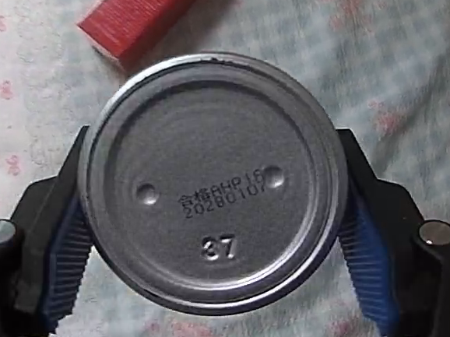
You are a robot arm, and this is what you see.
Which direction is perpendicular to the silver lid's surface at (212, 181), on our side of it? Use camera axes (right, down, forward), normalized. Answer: (-0.02, 0.10, -0.99)
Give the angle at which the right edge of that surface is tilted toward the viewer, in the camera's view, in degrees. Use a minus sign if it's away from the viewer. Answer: 3
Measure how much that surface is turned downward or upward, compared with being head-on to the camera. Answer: 8 degrees down
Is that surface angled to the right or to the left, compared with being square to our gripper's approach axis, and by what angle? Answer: 3 degrees left
